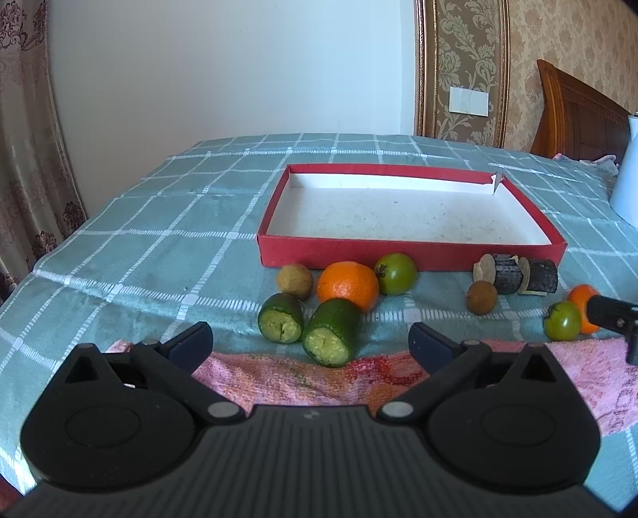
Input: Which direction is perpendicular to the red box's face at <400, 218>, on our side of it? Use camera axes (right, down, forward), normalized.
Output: x=-0.02, y=-0.79, z=-0.62
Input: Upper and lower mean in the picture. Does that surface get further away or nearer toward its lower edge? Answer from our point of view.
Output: nearer
